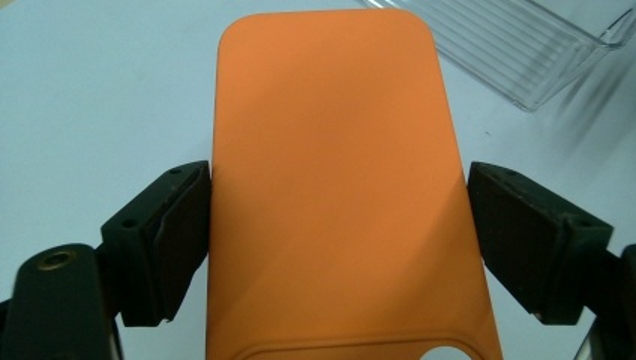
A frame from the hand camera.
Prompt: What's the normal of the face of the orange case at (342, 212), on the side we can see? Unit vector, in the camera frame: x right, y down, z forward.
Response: x=0.05, y=-0.27, z=-0.96

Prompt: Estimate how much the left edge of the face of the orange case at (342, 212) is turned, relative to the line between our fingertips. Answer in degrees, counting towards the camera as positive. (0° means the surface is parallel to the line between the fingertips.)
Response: 3

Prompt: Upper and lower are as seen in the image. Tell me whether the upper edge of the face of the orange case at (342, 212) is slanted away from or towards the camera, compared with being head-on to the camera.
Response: away

